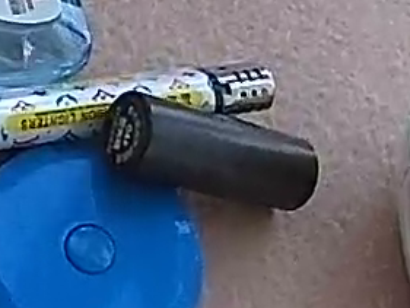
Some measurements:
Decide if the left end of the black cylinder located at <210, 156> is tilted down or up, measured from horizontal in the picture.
Up
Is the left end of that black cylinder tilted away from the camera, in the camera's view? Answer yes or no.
No
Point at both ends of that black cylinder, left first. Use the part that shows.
<101, 132> and <318, 182>
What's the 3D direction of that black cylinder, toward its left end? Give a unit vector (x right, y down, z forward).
(-0.74, -0.16, -0.65)
